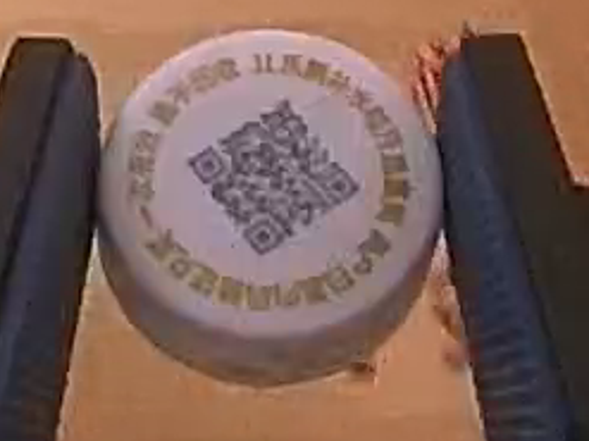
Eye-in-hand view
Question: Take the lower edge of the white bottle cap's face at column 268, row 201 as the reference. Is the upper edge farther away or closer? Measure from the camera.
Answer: Farther away.

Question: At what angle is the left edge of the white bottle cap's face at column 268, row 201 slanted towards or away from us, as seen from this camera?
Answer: Away from us by 1 degree.

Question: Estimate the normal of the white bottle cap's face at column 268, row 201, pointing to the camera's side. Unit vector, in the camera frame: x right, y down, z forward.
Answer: (-0.01, -0.29, -0.96)

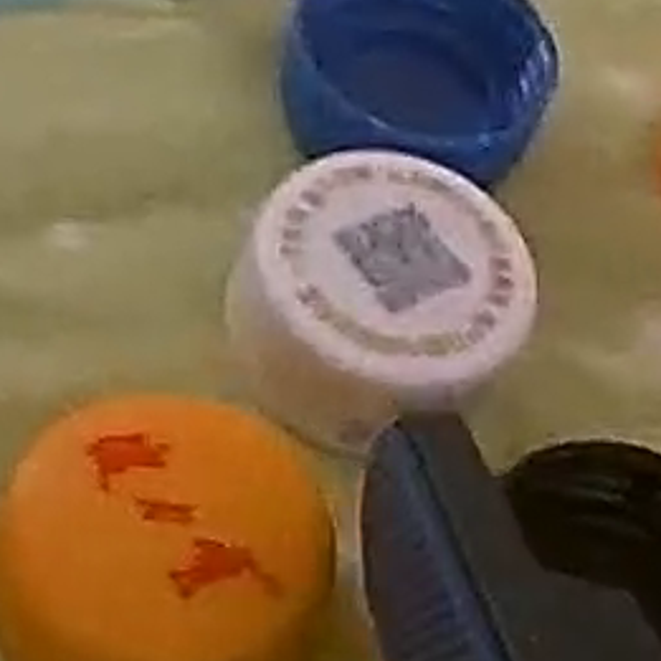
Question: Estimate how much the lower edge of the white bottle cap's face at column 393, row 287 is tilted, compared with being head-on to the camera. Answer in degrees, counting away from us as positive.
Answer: -36

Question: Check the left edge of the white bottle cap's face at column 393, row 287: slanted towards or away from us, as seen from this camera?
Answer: Towards us.

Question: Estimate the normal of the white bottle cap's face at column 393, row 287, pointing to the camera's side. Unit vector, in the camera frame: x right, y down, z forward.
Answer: (0.24, -0.54, -0.80)

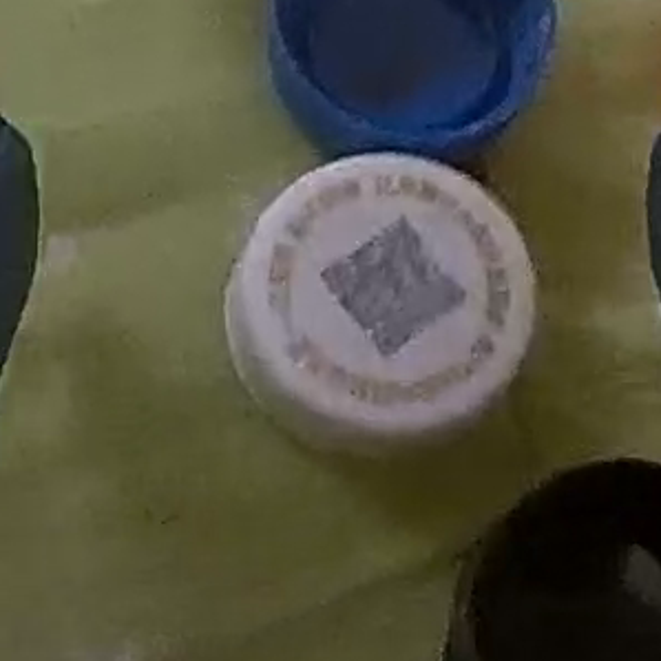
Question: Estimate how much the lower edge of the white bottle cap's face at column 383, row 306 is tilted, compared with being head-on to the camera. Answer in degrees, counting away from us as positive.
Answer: -13

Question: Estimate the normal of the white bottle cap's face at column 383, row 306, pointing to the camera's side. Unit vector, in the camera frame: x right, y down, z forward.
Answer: (0.14, -0.21, -0.97)

